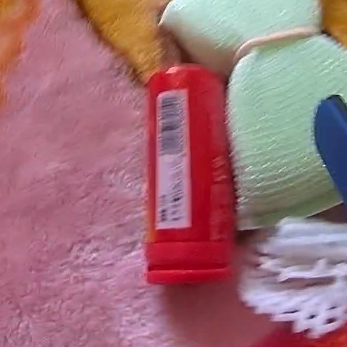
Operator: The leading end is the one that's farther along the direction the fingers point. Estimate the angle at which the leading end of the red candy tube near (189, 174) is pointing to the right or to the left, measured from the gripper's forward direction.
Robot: 0 degrees
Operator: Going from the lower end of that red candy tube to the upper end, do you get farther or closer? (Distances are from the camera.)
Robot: Farther
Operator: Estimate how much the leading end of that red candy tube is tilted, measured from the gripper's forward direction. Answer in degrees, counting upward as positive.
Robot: 34
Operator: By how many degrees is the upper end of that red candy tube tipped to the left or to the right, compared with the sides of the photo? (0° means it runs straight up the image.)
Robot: 2 degrees to the left
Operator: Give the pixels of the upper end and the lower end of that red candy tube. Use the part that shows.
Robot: (184, 65) and (193, 283)
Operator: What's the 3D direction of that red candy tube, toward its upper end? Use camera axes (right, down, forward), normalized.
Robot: [-0.03, -0.96, 0.27]
